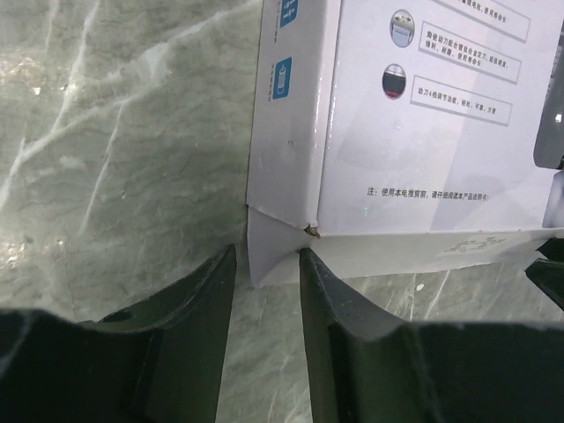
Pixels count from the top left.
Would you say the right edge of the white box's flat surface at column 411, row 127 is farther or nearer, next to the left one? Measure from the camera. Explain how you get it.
Normal (right, down, forward): (0.47, 0.19, -0.86)
Result: farther
